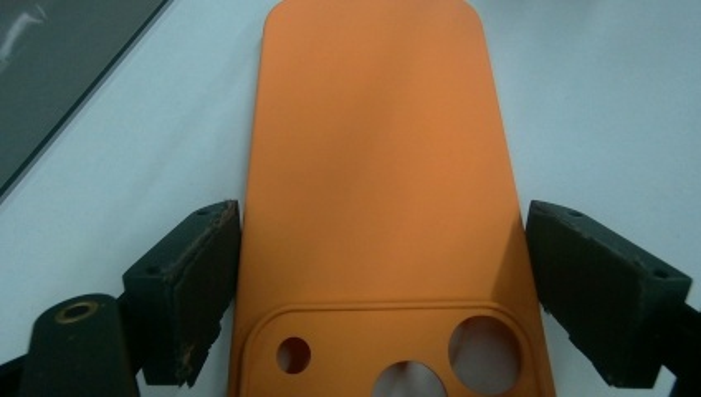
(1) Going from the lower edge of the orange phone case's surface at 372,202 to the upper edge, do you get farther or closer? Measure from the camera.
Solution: Farther
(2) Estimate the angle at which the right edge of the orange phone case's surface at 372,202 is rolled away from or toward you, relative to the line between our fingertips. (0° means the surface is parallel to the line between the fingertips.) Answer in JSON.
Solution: {"direction": "none", "degrees": 0}
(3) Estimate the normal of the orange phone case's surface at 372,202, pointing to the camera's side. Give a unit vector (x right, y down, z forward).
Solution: x=-0.01, y=-0.39, z=-0.92
